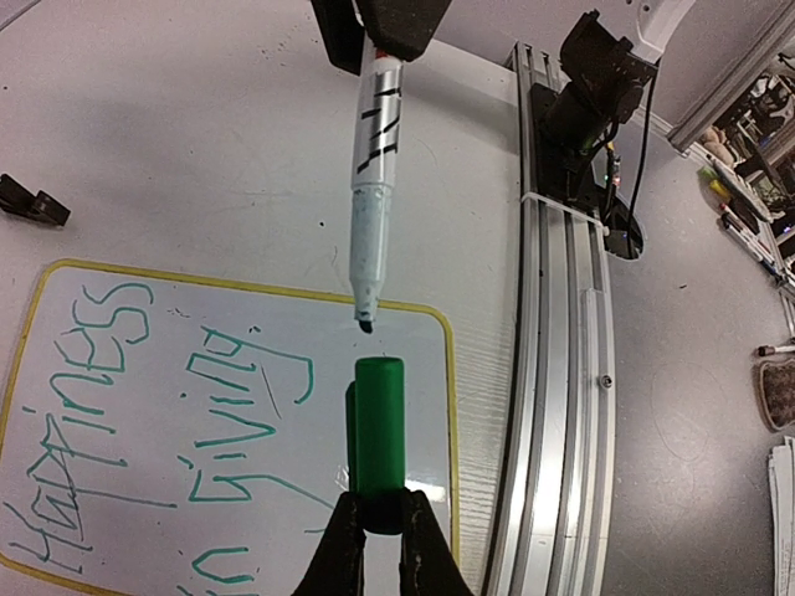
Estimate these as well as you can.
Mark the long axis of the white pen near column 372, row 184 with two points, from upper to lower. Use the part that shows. column 383, row 36 and column 363, row 332
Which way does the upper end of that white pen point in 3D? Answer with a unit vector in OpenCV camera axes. (0.06, -1.00, -0.03)
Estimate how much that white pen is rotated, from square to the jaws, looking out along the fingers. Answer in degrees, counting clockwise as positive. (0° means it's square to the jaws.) 4
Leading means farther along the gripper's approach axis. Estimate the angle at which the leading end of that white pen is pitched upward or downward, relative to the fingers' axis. up by 65 degrees
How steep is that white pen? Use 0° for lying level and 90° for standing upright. 28 degrees
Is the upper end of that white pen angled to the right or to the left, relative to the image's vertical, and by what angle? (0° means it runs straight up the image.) right by 4 degrees
